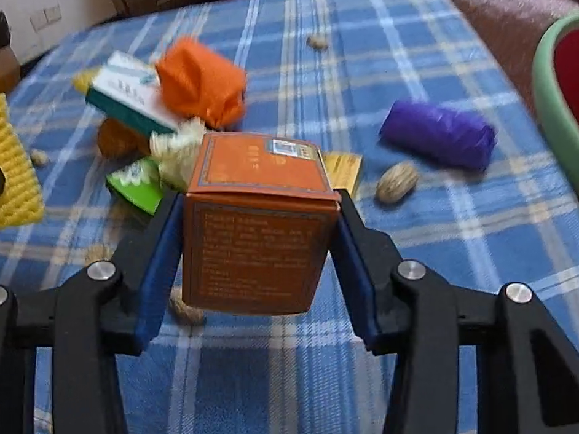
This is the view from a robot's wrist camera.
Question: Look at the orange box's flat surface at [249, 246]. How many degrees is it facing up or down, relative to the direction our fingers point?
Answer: 0 degrees

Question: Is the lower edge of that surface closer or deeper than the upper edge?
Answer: Deeper

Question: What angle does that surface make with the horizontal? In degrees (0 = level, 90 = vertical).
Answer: 69 degrees

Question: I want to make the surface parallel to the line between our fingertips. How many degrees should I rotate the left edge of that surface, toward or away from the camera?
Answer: 0 degrees

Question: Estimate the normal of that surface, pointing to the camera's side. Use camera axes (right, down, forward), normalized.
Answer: [0.09, 0.53, -0.85]

